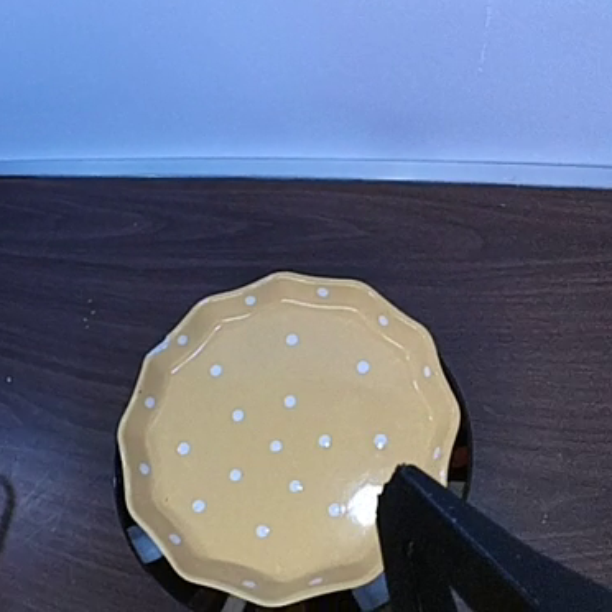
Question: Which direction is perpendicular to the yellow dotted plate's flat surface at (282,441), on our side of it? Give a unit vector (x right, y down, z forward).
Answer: [-0.13, -0.41, -0.90]

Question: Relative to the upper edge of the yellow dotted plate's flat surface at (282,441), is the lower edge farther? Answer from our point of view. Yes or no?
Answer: No

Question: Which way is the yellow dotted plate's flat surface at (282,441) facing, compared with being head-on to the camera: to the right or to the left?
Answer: To the left

